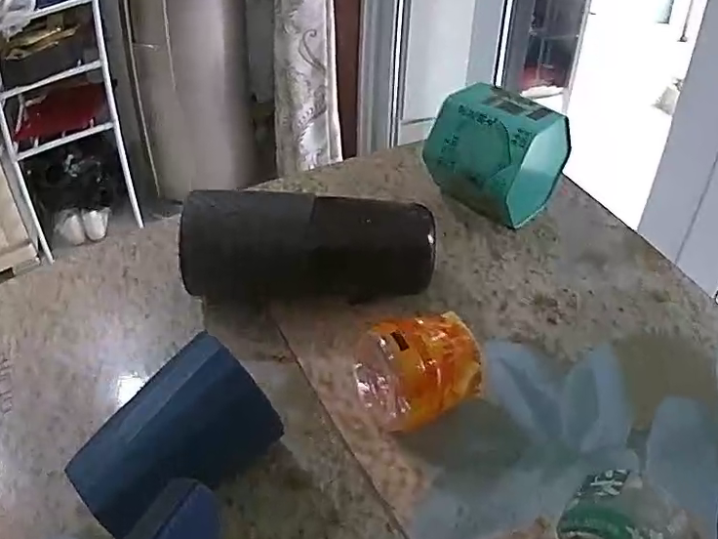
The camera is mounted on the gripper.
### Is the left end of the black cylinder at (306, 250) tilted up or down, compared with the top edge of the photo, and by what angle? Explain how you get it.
Ends: left (179, 250); right (434, 251)
Result: 0 degrees

